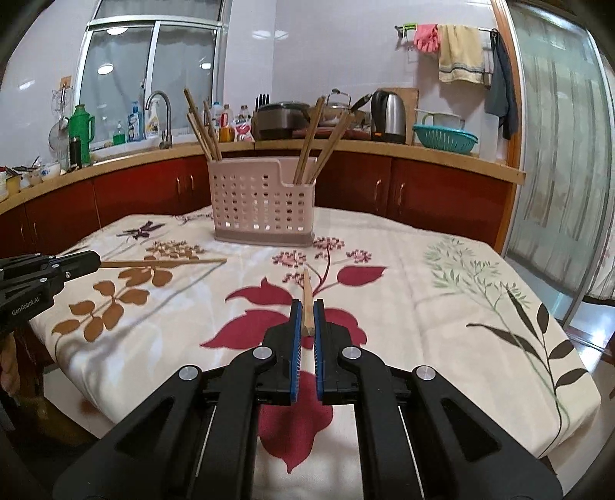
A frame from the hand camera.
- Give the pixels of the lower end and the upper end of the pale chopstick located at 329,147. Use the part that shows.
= 308,184 and 350,112
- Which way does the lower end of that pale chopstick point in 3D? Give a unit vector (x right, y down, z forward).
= (-0.40, 0.56, 0.73)
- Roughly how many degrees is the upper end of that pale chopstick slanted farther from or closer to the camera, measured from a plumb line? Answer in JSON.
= {"direction": "closer", "degrees": 25}
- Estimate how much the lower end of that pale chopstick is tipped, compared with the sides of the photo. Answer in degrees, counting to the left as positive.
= 30
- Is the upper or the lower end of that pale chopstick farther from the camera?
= lower
